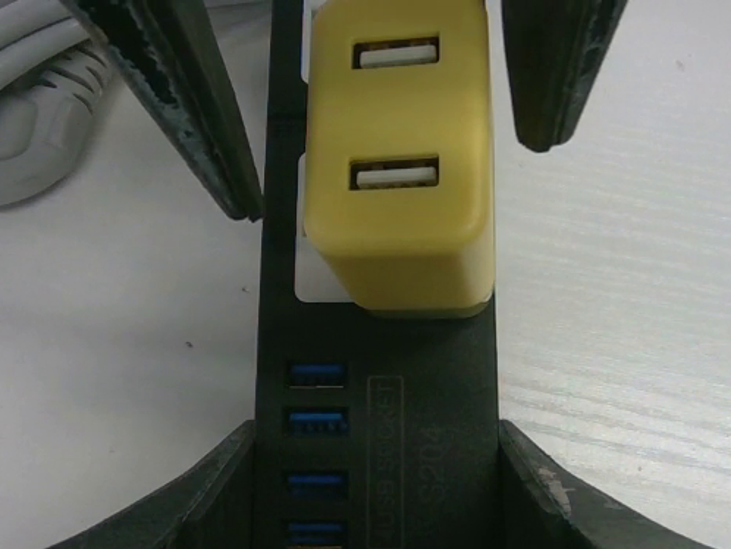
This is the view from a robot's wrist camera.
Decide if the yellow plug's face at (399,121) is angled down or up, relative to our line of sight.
up
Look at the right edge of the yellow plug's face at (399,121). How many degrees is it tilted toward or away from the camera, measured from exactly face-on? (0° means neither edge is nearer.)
5 deg toward the camera
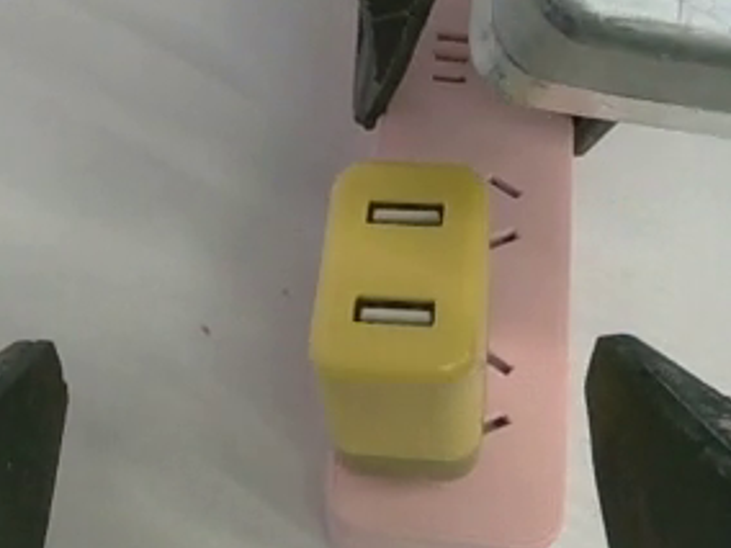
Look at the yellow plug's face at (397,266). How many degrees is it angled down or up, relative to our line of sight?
30 deg up
